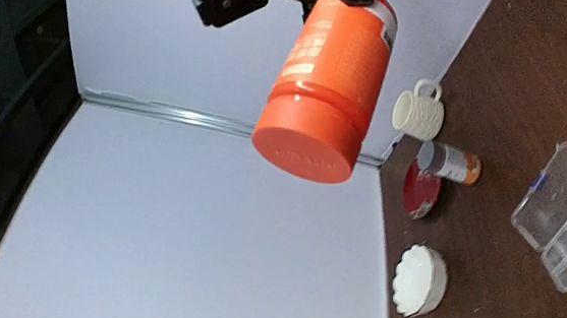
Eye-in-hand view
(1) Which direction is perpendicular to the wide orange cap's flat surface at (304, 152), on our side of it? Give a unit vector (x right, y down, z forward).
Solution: x=-0.37, y=0.81, z=-0.45
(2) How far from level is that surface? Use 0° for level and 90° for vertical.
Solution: 77°.
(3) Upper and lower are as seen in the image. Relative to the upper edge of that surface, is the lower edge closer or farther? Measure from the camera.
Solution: Farther.
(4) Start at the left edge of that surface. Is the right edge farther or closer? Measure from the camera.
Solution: Closer.
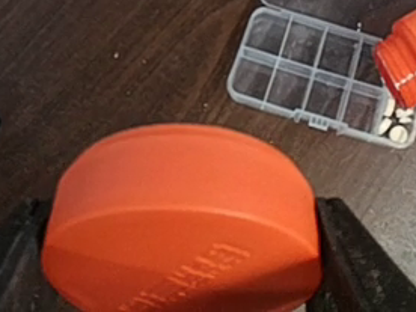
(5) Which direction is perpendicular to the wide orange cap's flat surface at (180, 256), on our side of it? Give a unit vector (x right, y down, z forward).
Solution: x=0.00, y=0.66, z=-0.75
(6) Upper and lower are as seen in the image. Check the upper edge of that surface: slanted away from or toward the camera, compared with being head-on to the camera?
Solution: Toward the camera.
